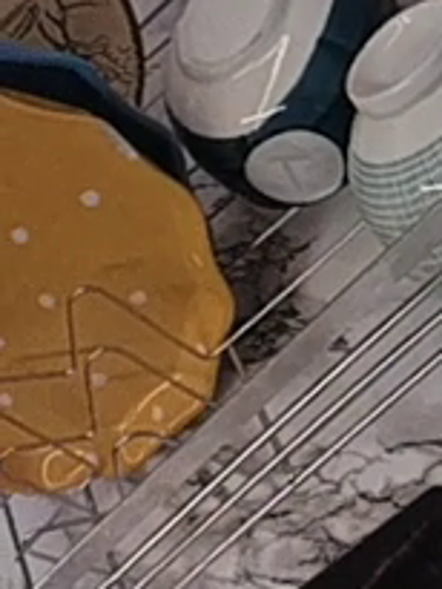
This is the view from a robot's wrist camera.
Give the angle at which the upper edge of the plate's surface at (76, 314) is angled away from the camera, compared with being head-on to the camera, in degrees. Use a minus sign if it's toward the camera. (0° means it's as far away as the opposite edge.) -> -38
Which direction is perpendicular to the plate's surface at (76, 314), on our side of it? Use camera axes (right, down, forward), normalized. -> [0.19, 0.60, -0.78]
